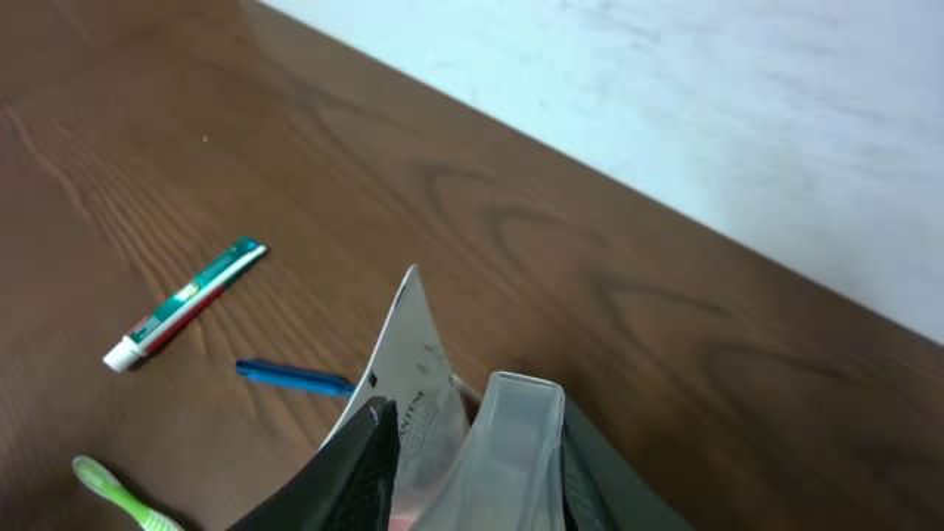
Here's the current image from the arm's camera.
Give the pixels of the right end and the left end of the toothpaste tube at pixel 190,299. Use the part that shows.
258,240 and 112,368
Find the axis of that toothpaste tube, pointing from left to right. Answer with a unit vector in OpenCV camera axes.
(0.56, -0.69, 0.46)
